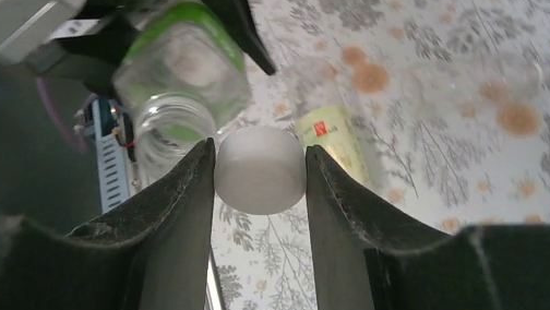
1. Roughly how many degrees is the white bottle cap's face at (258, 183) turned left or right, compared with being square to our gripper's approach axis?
1° left
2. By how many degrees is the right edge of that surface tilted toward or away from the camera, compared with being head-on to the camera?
2° toward
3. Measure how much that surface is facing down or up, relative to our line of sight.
42° down
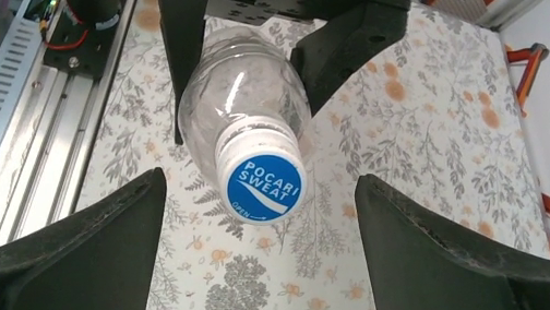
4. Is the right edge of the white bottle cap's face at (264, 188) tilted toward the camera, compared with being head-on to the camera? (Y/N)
N
